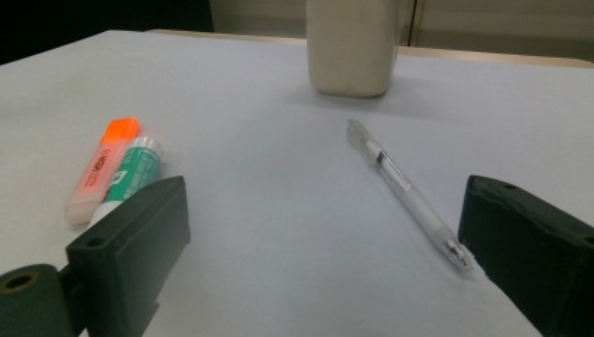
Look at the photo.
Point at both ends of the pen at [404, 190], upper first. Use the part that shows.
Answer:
[348, 120] and [468, 270]
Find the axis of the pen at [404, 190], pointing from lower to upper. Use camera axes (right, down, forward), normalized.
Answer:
x=-0.26, y=-0.60, z=0.75
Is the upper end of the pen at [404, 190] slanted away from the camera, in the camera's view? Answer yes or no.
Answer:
yes
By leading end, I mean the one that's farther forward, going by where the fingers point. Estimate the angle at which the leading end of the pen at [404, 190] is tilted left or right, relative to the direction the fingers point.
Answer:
16° left
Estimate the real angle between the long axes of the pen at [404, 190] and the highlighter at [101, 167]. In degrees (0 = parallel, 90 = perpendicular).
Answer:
4°
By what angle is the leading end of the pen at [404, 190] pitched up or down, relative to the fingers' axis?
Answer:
21° up
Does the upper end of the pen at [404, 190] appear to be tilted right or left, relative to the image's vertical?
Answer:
left
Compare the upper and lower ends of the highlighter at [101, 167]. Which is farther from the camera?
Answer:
upper
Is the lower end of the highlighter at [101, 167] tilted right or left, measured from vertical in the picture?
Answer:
left
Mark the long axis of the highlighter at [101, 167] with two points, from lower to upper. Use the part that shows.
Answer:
[72, 224] and [128, 115]
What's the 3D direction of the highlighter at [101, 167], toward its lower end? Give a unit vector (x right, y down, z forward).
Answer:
x=0.20, y=0.59, z=-0.78
